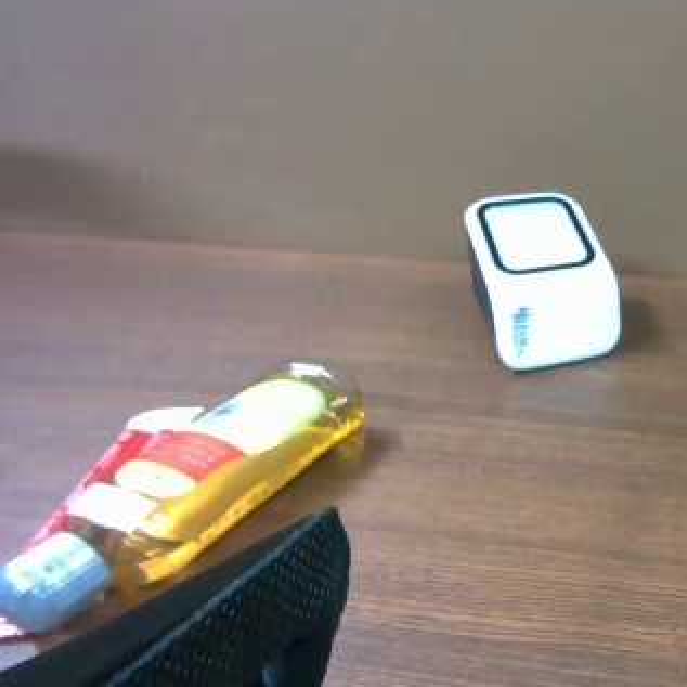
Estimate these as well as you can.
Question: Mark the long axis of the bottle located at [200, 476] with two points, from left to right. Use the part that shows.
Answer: [3, 616] and [345, 371]

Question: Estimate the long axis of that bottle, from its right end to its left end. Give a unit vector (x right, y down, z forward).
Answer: x=-0.67, y=0.49, z=-0.55

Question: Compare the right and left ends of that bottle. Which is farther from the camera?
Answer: Right.

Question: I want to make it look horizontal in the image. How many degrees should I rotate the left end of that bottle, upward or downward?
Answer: Turn it 35° up.

